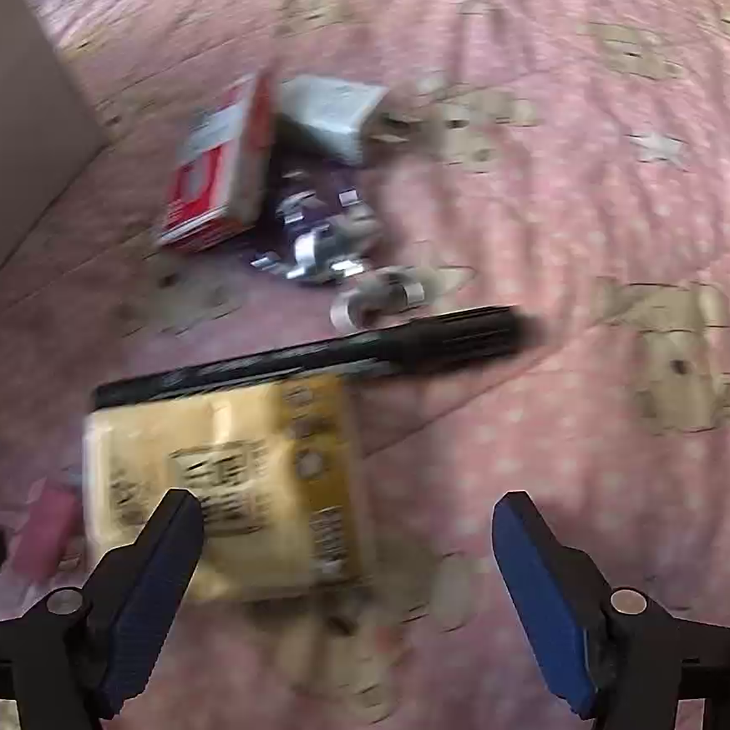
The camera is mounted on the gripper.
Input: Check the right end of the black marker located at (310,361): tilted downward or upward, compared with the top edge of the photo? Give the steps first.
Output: Ends: right (531,327); left (89,396)
Result: upward
